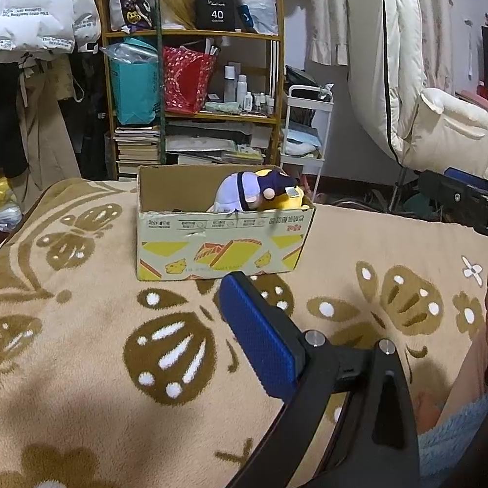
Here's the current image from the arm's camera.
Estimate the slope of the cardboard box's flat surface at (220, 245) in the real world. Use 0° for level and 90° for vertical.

89°

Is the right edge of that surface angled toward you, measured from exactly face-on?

No

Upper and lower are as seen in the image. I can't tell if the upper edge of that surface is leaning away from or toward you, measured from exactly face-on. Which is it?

Toward

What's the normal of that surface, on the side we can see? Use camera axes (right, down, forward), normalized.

[0.31, 0.63, -0.71]

